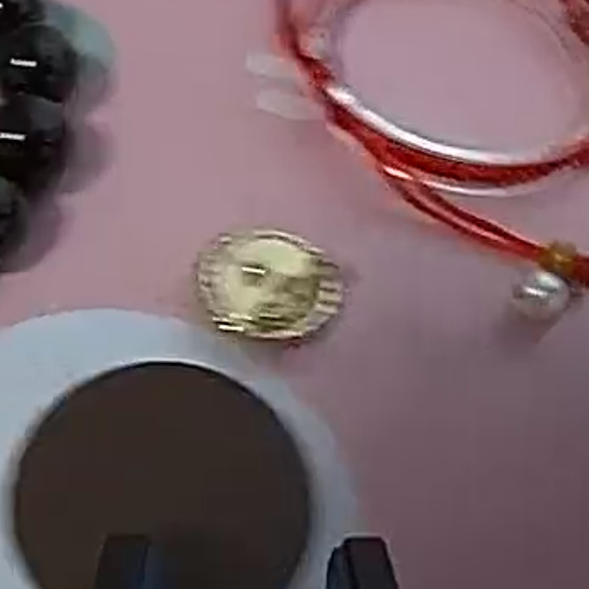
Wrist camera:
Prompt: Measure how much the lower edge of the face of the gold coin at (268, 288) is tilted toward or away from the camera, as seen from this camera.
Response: Toward the camera by 35°.

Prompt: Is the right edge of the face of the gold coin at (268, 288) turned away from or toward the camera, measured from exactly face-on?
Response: Away from the camera.

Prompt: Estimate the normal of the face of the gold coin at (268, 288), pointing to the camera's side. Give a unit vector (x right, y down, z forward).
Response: (0.14, -0.57, -0.81)

